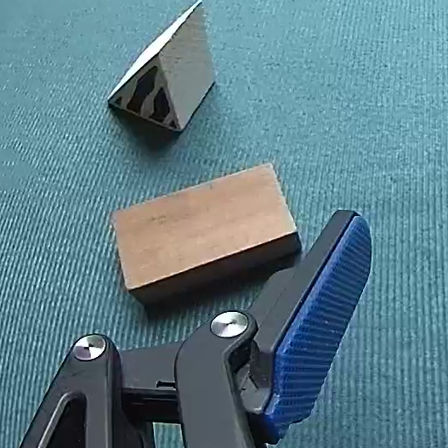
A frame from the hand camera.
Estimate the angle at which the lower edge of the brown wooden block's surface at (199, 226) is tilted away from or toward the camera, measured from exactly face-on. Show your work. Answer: Normal (right, down, forward): x=-0.20, y=-0.45, z=-0.87
Result: toward the camera by 27°
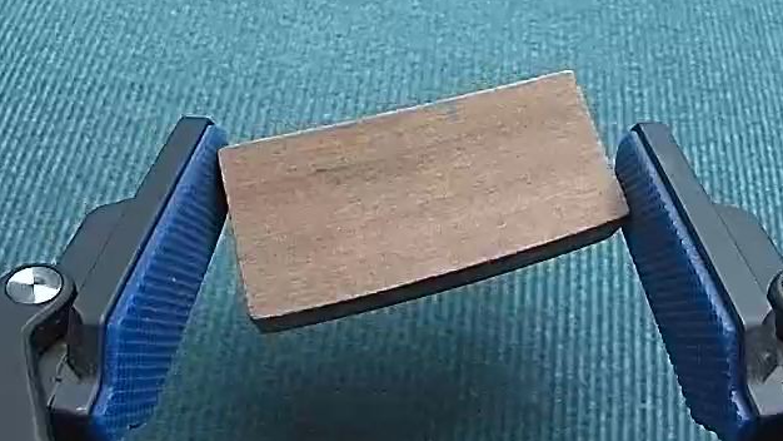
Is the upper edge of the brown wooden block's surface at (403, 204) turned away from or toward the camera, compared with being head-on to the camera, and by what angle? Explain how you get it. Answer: Normal (right, down, forward): x=0.03, y=-0.35, z=-0.94
Result: away from the camera by 22°
